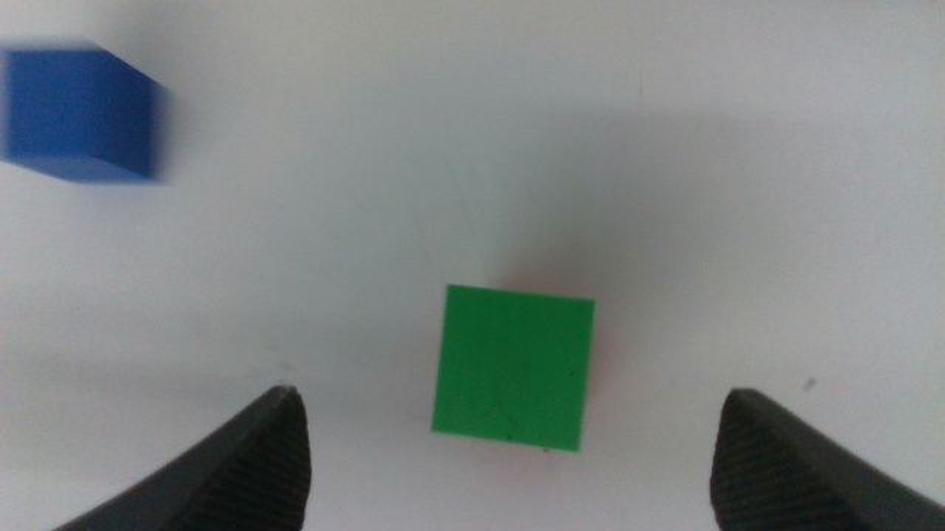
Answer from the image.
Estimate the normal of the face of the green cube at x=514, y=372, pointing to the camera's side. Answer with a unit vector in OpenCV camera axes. [-0.10, -0.14, -0.99]
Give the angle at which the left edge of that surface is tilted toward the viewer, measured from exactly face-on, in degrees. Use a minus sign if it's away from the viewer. -2
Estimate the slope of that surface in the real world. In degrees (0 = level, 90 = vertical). 3 degrees
